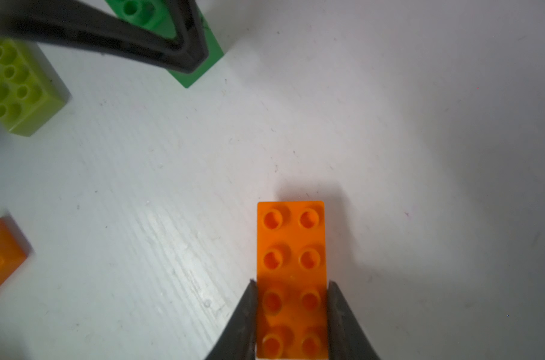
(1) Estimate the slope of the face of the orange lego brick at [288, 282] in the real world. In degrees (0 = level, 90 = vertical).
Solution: 8°
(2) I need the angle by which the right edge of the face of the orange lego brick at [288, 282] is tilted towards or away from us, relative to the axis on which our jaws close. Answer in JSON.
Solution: {"direction": "none", "degrees": 0}
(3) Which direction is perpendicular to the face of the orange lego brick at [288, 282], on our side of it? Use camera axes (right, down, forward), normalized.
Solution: [-0.07, -0.23, -0.97]
